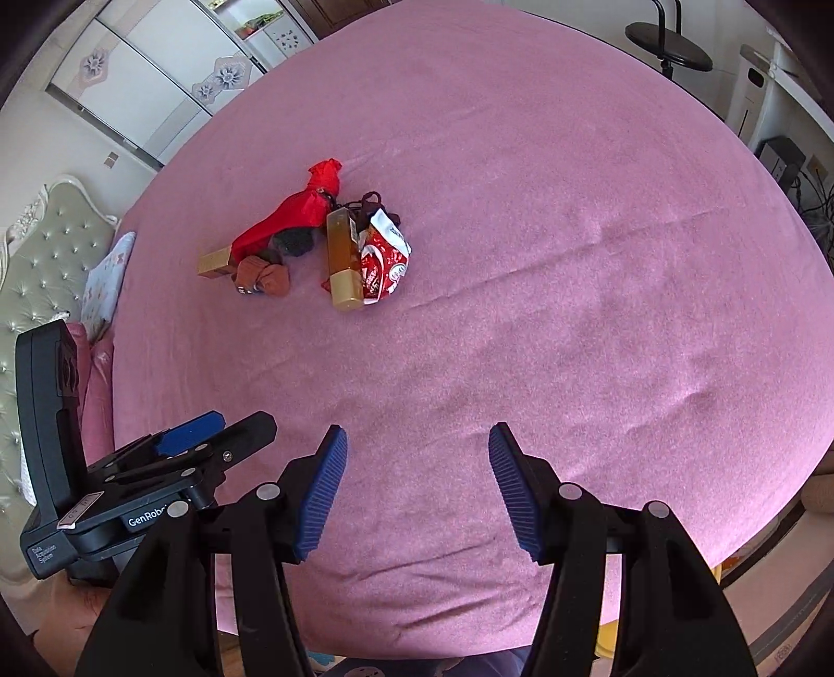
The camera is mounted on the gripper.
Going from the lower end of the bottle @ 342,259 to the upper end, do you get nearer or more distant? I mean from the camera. More distant.
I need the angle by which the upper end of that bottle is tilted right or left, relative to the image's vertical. 6 deg left.
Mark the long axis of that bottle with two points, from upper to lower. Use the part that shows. 337,207 and 348,310
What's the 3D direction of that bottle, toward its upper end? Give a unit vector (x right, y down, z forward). [-0.18, -0.96, 0.23]
